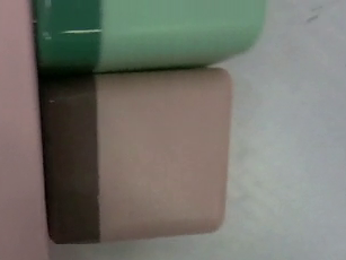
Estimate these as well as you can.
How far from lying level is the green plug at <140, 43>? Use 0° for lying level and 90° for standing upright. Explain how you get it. Ends: left <33, 45>; right <259, 40>
Axis, right to left (right, down, forward): (-0.93, -0.02, -0.38)
Up: (0.21, 0.02, -0.98)
Result: 10°
